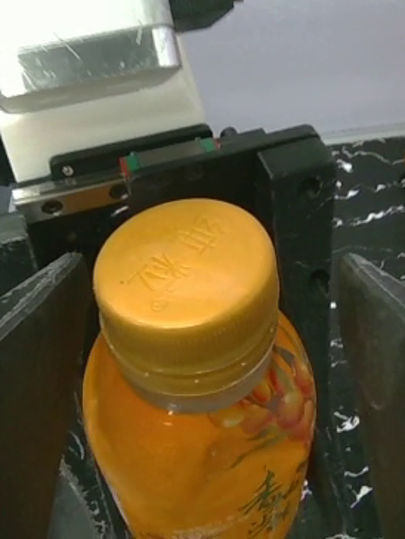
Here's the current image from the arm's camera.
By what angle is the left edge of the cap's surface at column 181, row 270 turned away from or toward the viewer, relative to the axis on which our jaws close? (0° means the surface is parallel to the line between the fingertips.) away by 5°
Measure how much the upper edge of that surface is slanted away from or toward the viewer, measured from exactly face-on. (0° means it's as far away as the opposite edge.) away by 39°
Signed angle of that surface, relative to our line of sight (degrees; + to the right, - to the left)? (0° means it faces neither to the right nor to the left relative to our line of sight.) -10
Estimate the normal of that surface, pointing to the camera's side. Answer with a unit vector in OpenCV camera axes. [-0.11, -0.62, -0.77]
